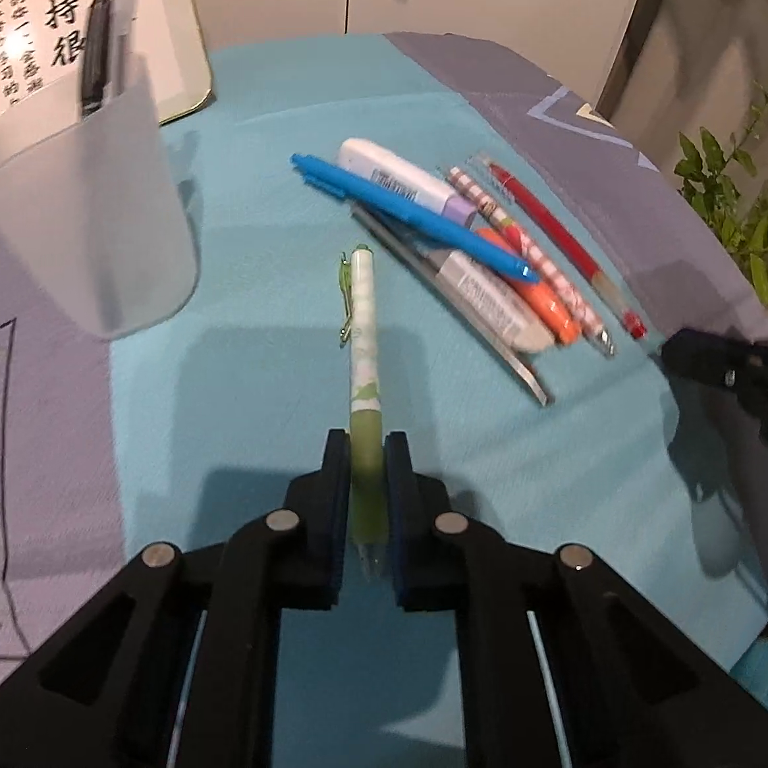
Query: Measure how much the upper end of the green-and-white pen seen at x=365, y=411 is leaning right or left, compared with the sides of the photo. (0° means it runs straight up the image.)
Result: left by 2 degrees
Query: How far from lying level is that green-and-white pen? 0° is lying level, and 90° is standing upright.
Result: 6 degrees
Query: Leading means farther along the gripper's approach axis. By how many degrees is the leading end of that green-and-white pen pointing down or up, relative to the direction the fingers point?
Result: up by 39 degrees
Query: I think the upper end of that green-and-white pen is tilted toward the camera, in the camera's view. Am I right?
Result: no
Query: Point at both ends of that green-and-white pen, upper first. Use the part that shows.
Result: x=359, y=244 and x=371, y=577
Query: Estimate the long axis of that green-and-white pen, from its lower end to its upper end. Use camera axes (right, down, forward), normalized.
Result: (-0.06, -0.87, 0.49)
